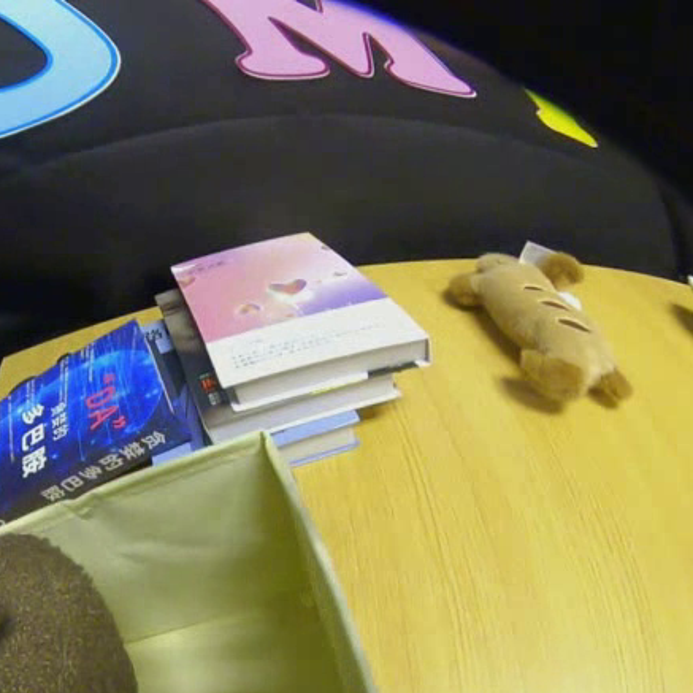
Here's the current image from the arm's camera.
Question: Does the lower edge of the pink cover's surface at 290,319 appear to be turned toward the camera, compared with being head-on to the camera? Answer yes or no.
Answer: yes

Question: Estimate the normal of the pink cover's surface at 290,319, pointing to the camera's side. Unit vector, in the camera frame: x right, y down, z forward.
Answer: x=-0.10, y=-0.79, z=-0.60

